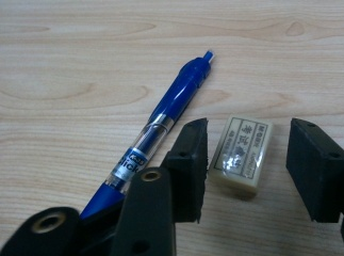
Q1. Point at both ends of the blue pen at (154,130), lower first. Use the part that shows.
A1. (89,222) and (210,51)

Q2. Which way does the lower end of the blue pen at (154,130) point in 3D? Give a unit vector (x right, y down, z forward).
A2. [-0.52, 0.79, -0.31]

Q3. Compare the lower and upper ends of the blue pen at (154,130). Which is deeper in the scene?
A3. upper

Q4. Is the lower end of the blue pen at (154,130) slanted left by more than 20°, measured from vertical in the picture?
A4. yes

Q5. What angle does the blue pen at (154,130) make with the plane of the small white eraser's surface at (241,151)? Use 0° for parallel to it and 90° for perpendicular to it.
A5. 2°

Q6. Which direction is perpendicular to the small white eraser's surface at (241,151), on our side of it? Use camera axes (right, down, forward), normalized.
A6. [-0.31, -0.48, -0.82]

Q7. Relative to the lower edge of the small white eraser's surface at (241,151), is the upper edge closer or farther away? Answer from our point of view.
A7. farther away

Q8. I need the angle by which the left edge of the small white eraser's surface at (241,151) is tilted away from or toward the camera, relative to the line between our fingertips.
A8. away by 7°

